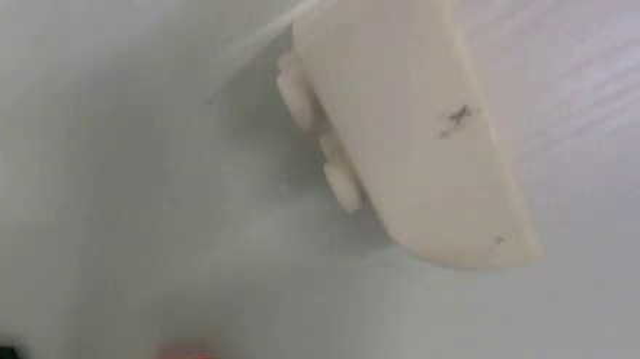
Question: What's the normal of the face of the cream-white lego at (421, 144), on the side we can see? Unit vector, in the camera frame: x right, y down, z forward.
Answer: x=0.05, y=0.33, z=-0.94

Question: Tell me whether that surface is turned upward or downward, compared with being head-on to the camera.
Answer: down

